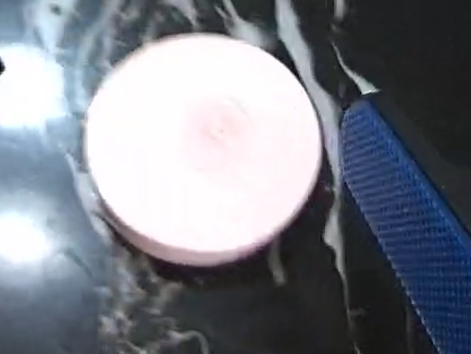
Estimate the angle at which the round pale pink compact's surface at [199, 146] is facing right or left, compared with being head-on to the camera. right by 5 deg
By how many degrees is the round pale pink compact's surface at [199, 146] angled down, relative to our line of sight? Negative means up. -20
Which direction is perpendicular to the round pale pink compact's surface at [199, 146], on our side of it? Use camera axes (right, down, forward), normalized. x=0.14, y=-0.30, z=-0.94
